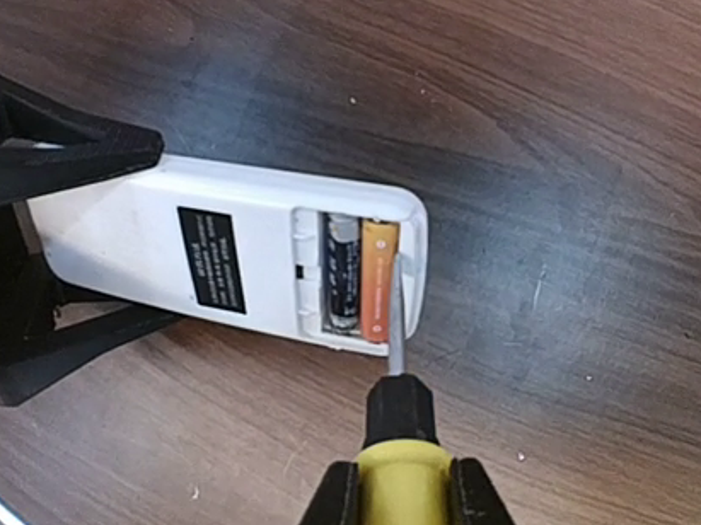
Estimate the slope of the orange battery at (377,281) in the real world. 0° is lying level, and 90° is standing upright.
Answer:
43°
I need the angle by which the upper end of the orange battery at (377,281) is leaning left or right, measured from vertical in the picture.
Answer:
right by 3°
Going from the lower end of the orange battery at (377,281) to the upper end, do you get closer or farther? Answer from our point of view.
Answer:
closer
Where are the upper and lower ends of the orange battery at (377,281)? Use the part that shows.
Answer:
(380,221) and (373,341)
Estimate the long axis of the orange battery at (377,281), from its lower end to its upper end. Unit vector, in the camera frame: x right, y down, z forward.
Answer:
x=0.02, y=-0.79, z=-0.61
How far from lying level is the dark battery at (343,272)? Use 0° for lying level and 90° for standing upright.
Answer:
45°
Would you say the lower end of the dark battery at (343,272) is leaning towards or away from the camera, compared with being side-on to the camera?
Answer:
away
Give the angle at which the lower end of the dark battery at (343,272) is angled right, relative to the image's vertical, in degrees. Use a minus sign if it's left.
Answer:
0
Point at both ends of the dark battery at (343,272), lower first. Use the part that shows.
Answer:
(343,331) and (343,213)
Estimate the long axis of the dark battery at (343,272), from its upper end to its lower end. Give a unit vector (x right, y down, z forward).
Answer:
x=-0.01, y=0.77, z=0.64
